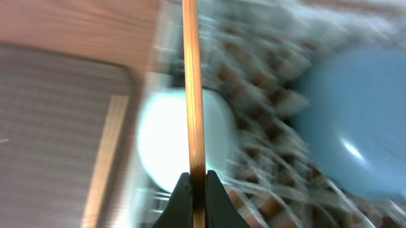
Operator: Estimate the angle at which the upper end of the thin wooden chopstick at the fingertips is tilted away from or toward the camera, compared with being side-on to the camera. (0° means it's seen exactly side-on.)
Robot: away by 1 degree
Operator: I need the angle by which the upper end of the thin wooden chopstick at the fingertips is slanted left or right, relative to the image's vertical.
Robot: left by 3 degrees
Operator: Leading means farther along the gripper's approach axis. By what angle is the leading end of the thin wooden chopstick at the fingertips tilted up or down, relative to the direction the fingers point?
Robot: up by 65 degrees
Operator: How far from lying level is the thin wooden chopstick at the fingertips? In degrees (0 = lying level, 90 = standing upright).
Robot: 14 degrees
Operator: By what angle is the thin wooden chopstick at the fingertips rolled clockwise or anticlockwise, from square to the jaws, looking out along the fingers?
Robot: anticlockwise by 3 degrees
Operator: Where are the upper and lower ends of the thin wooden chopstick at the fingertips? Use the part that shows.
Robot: (x=189, y=0) and (x=200, y=227)
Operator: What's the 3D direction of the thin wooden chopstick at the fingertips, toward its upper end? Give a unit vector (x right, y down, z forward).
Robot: x=-0.05, y=-1.00, z=0.01
